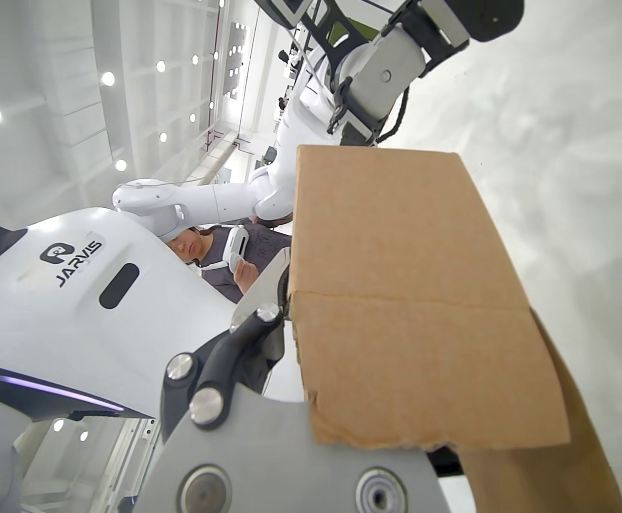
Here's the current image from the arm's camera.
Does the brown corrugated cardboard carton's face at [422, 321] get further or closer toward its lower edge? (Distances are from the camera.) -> Closer
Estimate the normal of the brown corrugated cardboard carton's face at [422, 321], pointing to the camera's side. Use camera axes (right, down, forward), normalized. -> [0.04, -0.53, -0.85]
